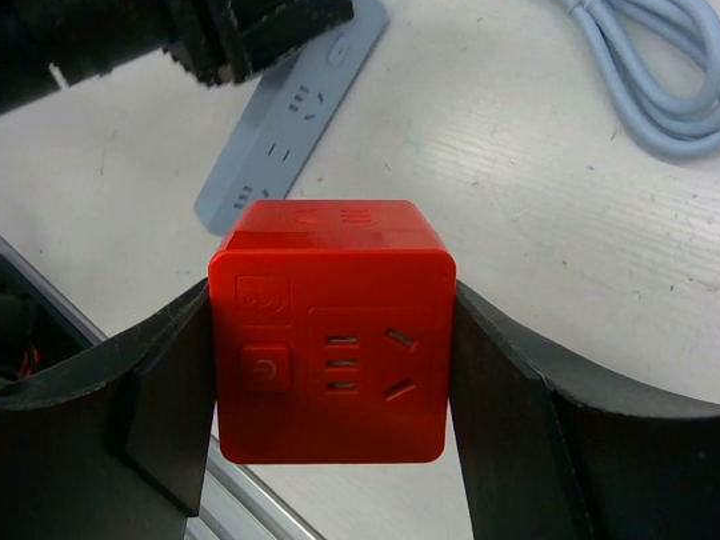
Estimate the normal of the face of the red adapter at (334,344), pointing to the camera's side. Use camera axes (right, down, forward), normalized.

x=0.05, y=0.22, z=-0.97

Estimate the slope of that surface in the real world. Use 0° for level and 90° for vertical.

36 deg

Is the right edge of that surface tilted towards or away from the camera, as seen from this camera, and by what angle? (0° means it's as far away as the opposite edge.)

0 deg

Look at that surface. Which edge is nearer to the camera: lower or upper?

upper

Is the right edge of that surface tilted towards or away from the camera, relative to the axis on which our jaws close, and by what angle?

1 deg away

